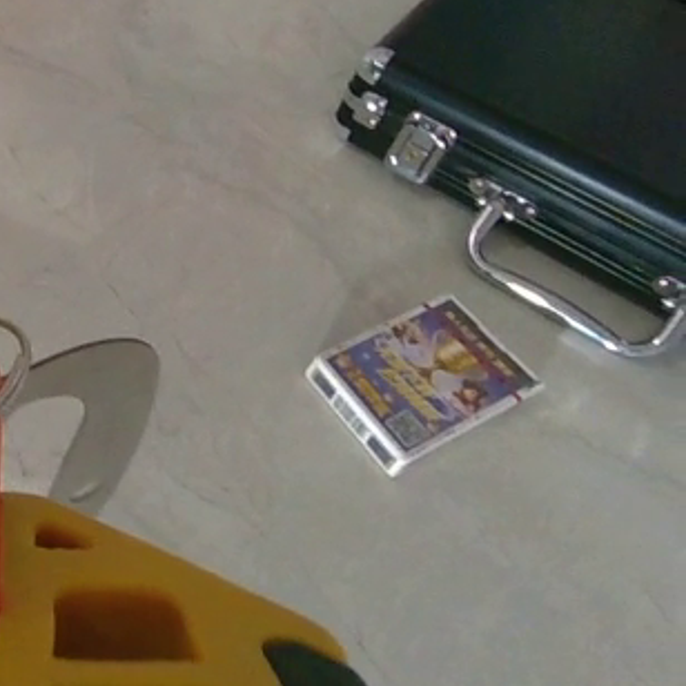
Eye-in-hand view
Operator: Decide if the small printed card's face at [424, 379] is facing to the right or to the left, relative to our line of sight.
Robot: right
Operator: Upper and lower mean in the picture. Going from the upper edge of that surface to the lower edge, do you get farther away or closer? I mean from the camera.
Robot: closer
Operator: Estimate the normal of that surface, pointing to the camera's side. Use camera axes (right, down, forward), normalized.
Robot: (0.34, -0.54, -0.77)
